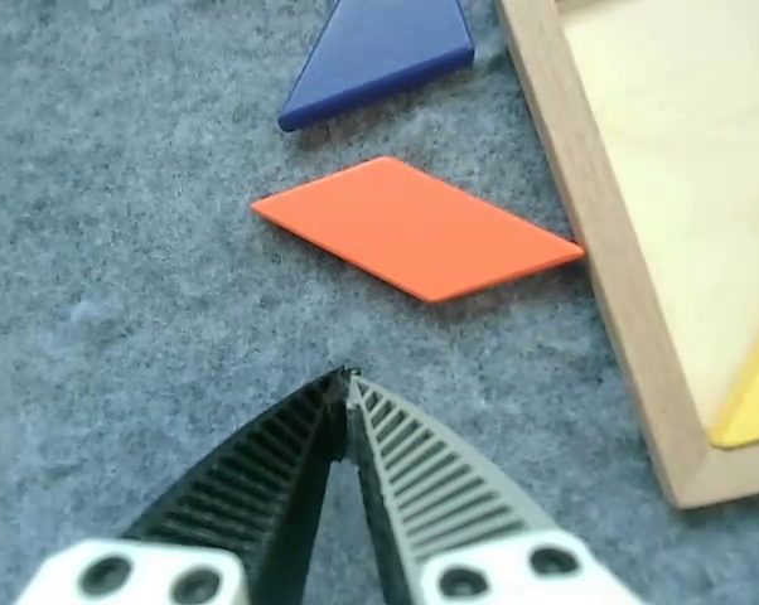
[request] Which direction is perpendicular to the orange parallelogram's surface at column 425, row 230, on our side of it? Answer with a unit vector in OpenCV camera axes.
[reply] [-0.14, -0.04, -0.99]
